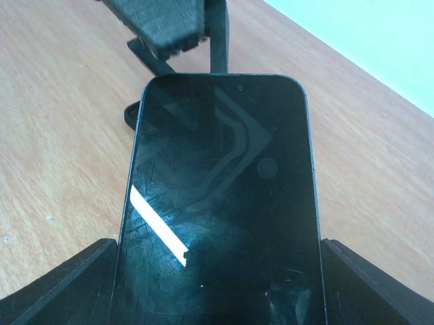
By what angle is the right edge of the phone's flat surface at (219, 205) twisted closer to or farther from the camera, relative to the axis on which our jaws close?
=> closer to the camera by 1 deg
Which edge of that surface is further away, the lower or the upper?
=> the upper edge
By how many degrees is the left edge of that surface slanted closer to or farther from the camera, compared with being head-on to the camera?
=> 0 deg
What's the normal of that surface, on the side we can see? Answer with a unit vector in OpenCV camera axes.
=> [-0.01, -0.32, -0.95]
